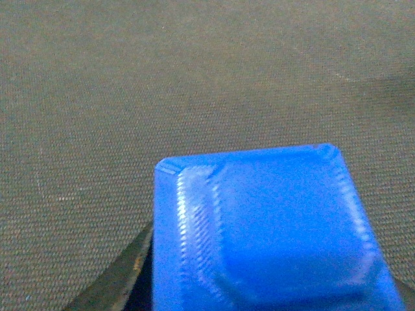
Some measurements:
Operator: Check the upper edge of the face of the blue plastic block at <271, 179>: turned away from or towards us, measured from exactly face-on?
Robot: Away
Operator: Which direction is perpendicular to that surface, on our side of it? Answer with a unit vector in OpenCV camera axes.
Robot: (-0.01, -0.48, -0.88)
